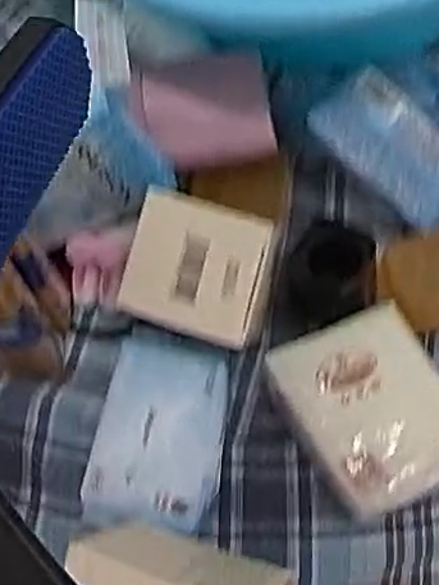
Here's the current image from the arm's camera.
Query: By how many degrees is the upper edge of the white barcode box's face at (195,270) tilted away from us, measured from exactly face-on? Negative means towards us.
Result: 0
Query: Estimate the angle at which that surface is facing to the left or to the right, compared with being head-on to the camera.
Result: 14 degrees to the left
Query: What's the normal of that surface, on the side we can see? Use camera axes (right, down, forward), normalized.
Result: (-0.22, 0.02, -0.98)
